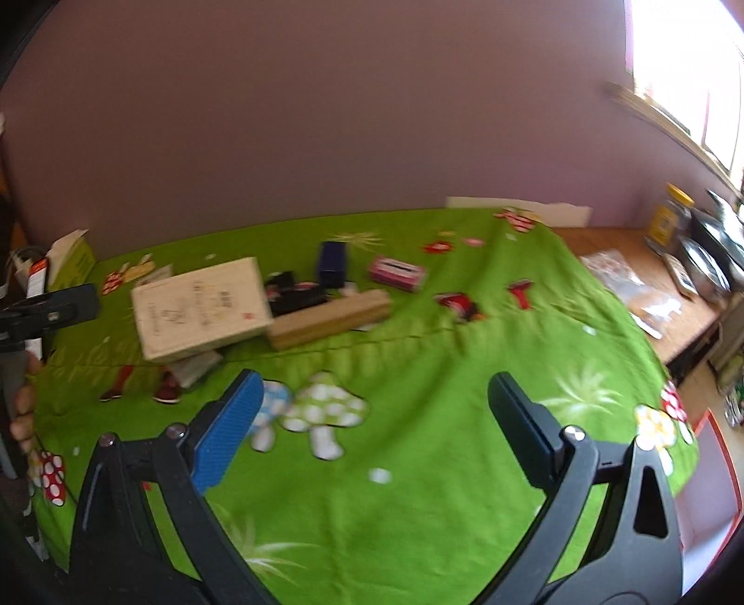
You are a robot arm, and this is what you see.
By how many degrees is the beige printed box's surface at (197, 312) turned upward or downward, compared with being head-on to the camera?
11° up
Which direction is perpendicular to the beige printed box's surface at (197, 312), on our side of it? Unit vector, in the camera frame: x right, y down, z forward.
(0.42, -0.23, -0.88)
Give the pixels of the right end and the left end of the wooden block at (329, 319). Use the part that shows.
(390, 299) and (268, 338)
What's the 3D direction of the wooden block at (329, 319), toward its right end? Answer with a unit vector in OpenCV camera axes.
(0.92, -0.29, 0.25)
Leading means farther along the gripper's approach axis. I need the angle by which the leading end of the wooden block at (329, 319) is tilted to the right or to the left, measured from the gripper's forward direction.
70° right
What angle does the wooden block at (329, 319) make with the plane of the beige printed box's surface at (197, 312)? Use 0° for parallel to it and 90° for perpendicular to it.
14°
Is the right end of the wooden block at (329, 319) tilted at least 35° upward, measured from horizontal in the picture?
nope
